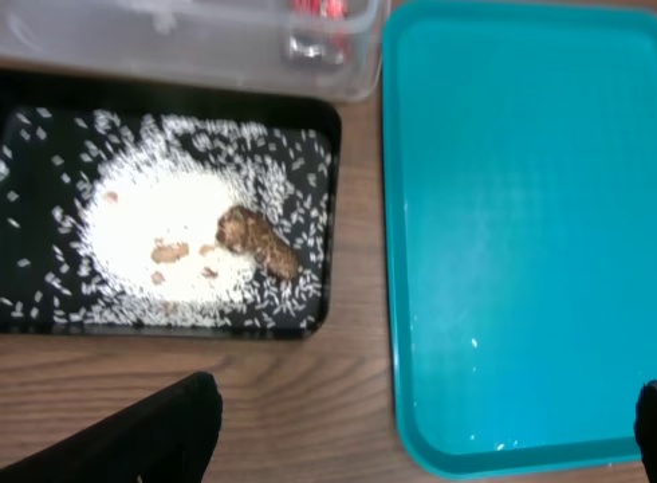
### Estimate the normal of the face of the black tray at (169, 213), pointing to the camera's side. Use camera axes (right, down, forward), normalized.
x=-0.07, y=-0.22, z=-0.97

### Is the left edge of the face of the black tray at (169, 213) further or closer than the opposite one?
Further.

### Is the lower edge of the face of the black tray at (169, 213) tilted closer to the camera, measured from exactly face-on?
Yep.

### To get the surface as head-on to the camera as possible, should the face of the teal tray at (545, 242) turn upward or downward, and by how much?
Turn it downward by 13°.

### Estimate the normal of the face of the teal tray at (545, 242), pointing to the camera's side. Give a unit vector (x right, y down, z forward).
x=-0.07, y=-0.21, z=-0.98

